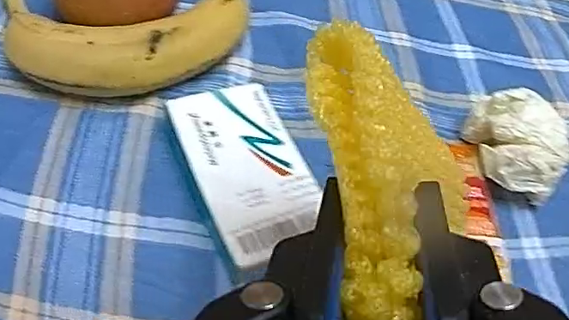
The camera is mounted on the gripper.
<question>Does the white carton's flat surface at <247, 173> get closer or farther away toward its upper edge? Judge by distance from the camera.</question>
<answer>Farther away</answer>
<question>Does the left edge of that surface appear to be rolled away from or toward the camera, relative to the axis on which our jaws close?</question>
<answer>Toward the camera</answer>
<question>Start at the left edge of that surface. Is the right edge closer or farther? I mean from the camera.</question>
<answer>Farther</answer>
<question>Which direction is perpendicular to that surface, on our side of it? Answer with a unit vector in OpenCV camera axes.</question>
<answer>[0.17, -0.58, -0.80]</answer>
